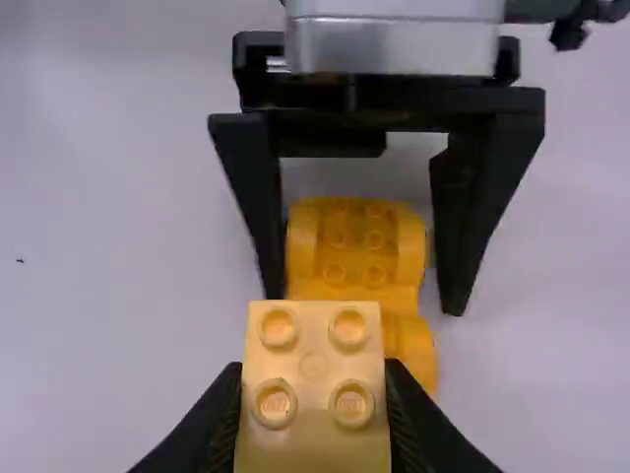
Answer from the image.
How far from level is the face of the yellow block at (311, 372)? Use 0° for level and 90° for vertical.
3 degrees
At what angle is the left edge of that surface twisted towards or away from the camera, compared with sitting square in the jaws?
towards by 2 degrees
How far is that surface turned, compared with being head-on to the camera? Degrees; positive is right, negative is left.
0
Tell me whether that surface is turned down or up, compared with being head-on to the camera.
up
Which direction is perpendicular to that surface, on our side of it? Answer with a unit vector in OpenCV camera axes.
(0.01, -0.49, -0.87)
